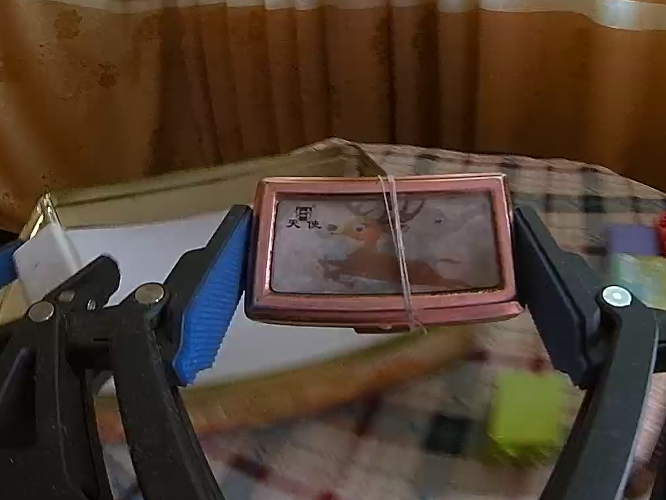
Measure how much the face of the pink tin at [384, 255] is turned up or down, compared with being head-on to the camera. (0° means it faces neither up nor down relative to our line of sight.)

Up by 18 degrees.

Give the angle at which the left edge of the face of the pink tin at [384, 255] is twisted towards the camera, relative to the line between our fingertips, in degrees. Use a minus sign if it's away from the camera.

-1

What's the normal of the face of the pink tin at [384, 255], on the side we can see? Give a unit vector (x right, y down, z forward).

(-0.12, -0.32, -0.94)

